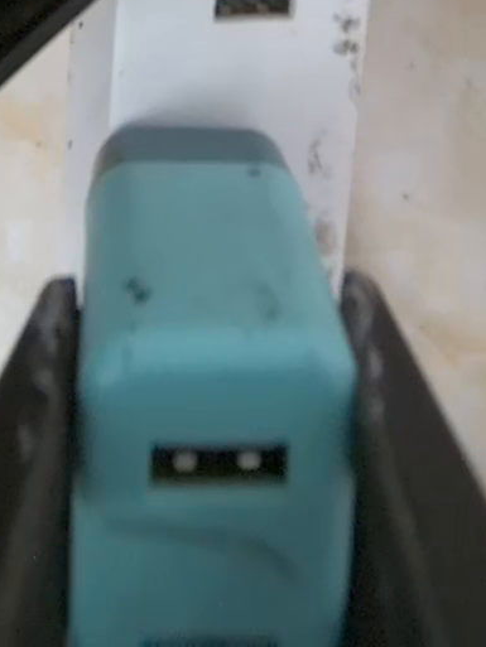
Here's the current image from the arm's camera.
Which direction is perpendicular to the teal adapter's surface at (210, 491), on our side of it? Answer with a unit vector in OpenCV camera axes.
[0.09, 0.49, -0.87]

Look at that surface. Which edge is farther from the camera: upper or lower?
lower

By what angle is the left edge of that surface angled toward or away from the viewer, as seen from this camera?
toward by 4 degrees

